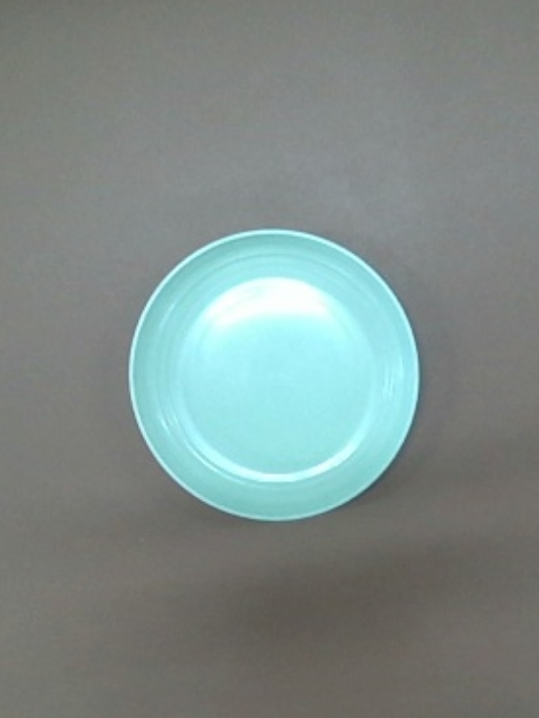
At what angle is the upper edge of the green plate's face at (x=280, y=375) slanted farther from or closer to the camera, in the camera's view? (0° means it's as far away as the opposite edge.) 3° closer
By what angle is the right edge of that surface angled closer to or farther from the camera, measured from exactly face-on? 3° closer
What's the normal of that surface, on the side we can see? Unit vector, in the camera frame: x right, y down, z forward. x=-0.07, y=0.02, z=-1.00
